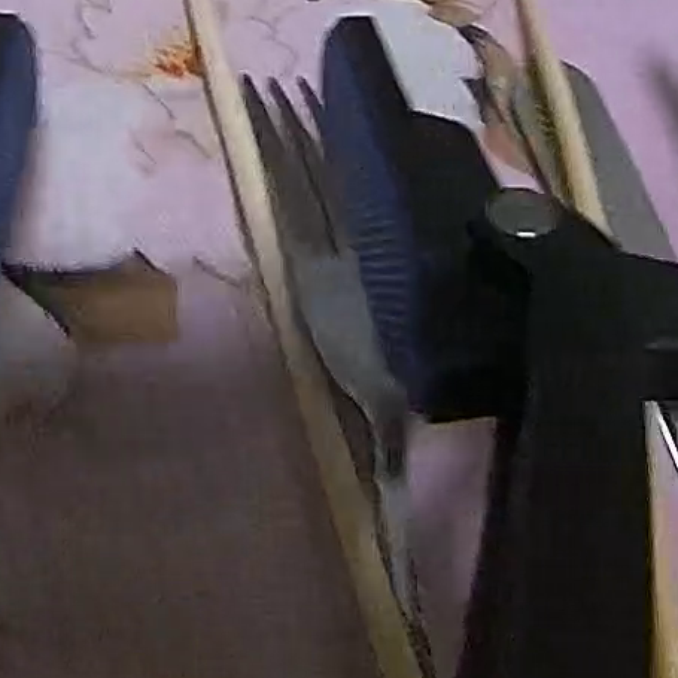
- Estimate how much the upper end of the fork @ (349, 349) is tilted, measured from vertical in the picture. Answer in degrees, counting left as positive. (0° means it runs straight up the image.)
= 17
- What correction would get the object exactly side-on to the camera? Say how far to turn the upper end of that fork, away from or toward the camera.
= turn it toward the camera by 8°
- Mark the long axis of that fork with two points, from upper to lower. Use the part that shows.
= (265, 70) and (429, 619)
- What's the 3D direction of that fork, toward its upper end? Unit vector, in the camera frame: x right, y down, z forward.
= x=-0.28, y=-0.95, z=0.13
